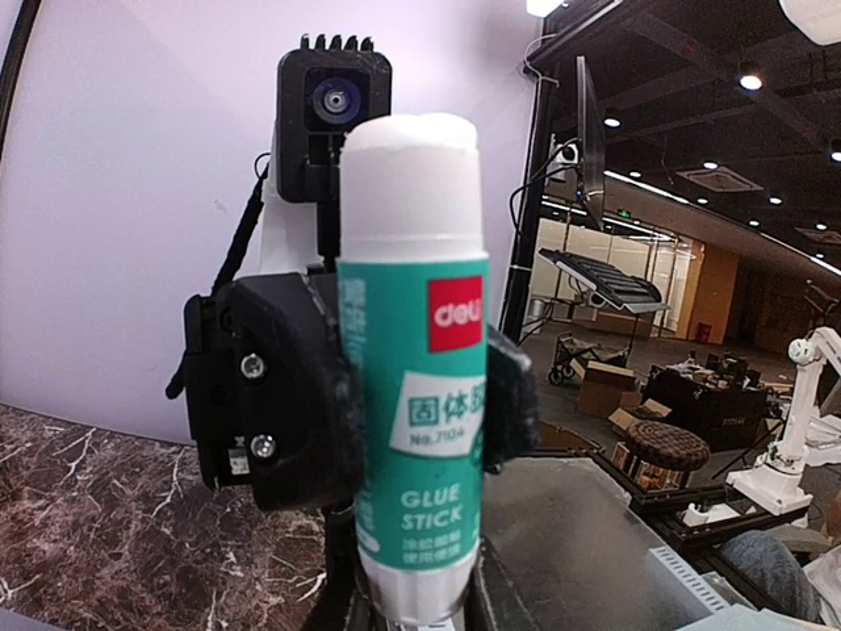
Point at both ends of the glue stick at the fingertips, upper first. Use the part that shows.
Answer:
(411, 115) and (424, 623)
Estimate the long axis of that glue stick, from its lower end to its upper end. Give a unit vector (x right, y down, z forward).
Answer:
[-0.02, -0.99, -0.14]
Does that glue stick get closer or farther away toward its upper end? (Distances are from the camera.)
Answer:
Closer
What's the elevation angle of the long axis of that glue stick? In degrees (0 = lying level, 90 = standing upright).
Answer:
80 deg
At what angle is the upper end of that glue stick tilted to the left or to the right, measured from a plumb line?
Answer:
Left by 10 deg
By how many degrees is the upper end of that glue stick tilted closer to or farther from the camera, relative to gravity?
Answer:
0 deg
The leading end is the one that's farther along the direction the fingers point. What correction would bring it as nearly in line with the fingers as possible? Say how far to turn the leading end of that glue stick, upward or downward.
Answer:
Turn it down by 75 deg
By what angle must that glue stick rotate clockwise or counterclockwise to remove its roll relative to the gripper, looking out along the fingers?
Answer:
0 deg
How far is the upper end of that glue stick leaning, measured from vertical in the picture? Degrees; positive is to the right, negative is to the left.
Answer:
-1
